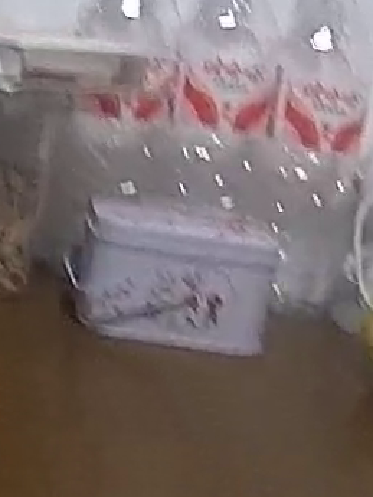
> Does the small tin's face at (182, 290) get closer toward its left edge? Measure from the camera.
yes
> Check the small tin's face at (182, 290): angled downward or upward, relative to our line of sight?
downward
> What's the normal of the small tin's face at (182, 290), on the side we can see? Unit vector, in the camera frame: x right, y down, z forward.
x=0.18, y=0.20, z=-0.96
